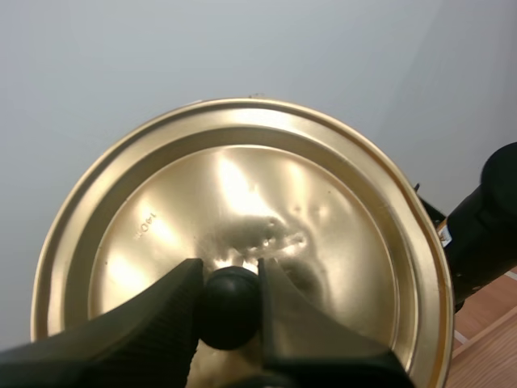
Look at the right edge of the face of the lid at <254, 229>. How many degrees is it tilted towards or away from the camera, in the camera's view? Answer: Towards the camera by 4 degrees.
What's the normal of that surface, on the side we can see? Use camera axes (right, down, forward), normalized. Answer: (-0.06, -0.15, -0.99)
